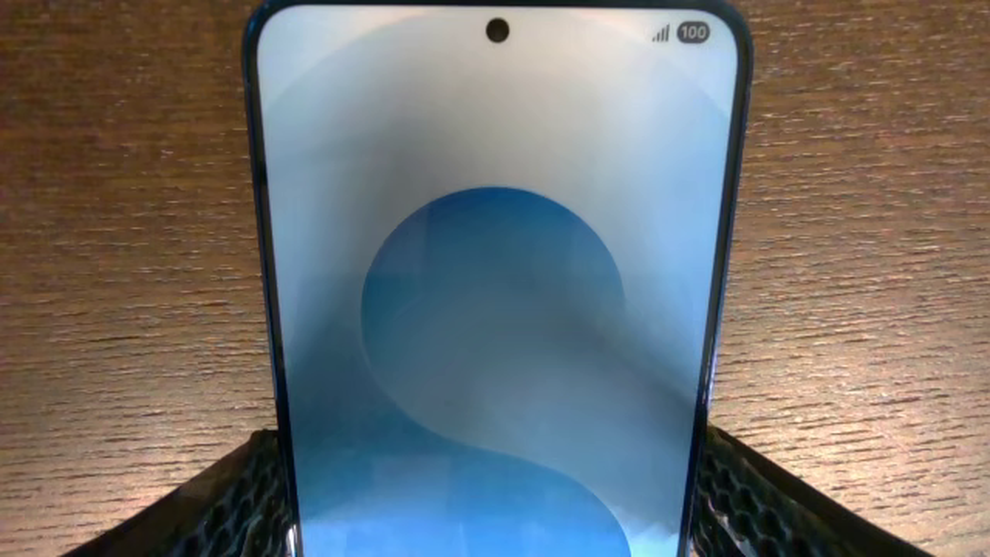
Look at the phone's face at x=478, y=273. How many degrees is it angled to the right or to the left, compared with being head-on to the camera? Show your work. Normal (right, down, forward): [0.03, 0.26, -0.97]
Result: 0 degrees
